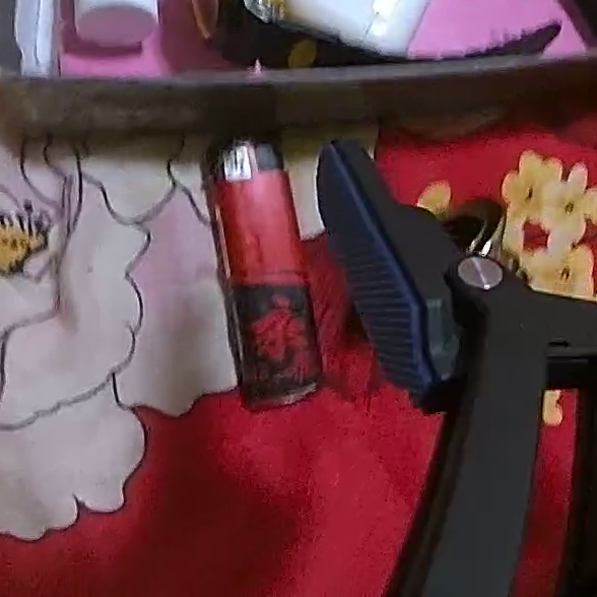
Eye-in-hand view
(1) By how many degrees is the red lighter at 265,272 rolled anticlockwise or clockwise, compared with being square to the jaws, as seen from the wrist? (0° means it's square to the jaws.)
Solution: 9° anticlockwise
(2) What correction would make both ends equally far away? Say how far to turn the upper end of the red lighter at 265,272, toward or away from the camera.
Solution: 0°
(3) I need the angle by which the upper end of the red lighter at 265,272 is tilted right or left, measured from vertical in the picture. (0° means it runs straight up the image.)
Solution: 9° left
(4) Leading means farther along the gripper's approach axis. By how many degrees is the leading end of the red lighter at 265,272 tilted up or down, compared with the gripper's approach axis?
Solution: 47° up
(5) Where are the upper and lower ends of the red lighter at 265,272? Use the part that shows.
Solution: 244,140 and 284,404
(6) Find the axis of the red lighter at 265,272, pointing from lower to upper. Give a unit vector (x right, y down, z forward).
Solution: x=-0.17, y=-0.98, z=-0.05
